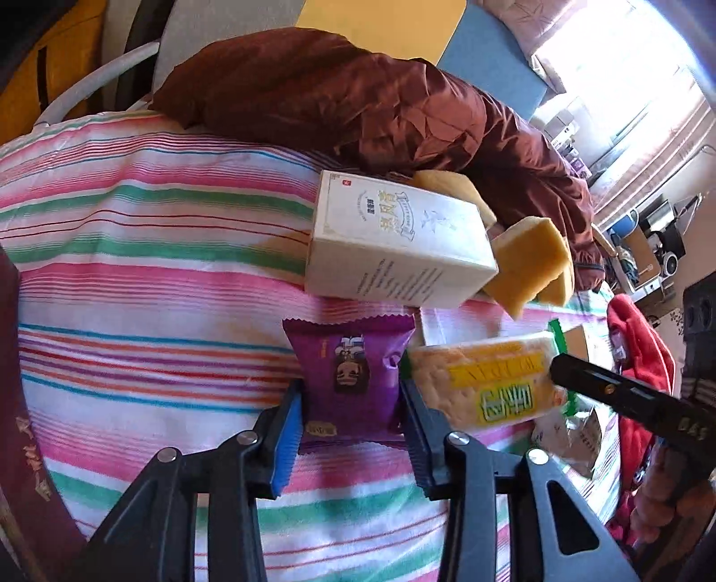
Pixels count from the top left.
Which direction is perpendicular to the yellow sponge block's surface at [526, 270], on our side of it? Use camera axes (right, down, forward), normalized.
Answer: (-0.55, 0.36, -0.76)
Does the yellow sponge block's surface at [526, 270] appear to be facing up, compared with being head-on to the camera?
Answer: no
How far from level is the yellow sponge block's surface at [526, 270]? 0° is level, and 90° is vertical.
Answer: 76°
